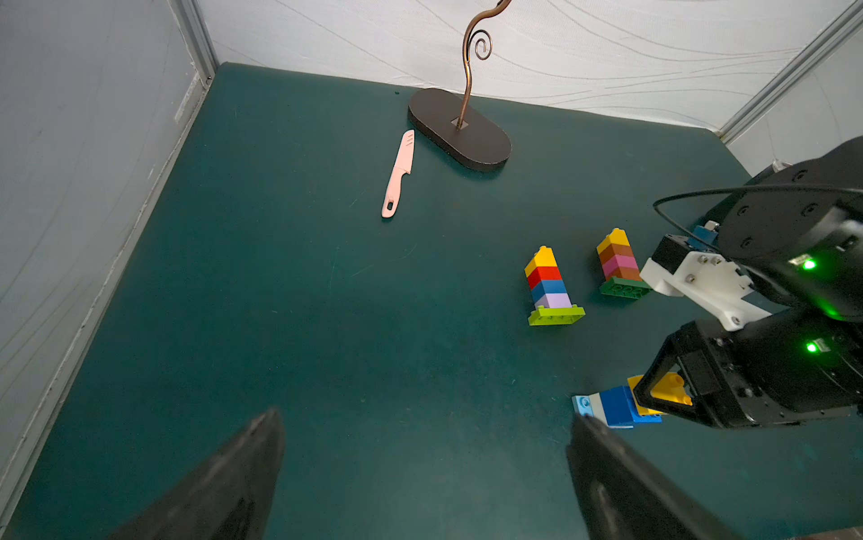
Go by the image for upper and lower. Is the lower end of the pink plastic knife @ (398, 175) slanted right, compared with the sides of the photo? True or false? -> false
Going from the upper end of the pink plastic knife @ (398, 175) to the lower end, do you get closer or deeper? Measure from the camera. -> closer
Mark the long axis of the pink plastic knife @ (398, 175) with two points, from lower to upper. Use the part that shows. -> (385, 217) and (412, 129)
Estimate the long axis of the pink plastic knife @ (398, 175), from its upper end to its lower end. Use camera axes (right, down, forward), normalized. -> (-0.16, 0.84, -0.52)
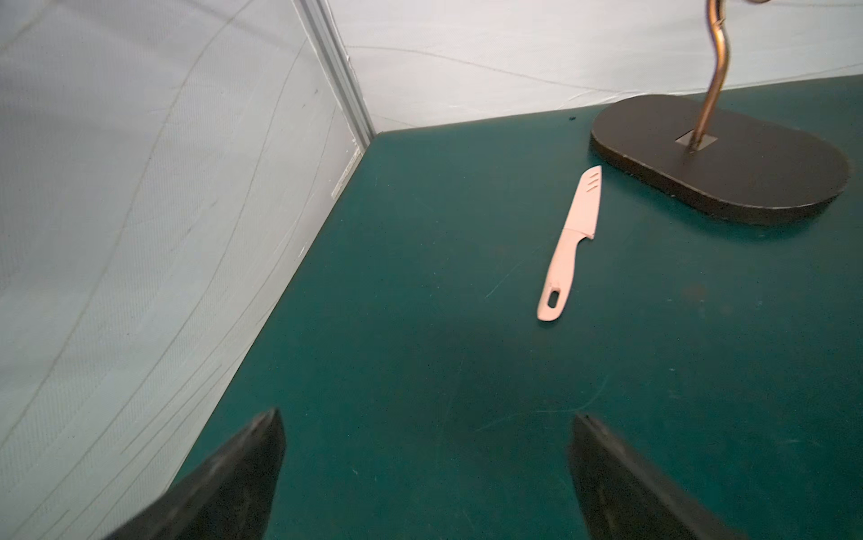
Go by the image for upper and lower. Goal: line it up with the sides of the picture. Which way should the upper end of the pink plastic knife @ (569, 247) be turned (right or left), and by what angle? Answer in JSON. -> {"turn": "left", "degrees": 19}
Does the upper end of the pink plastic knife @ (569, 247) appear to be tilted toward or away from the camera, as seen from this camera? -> away
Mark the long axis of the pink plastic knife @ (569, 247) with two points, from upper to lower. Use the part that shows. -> (597, 165) and (544, 321)
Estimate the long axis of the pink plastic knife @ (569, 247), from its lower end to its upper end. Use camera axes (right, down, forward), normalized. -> (0.48, -0.75, 0.45)
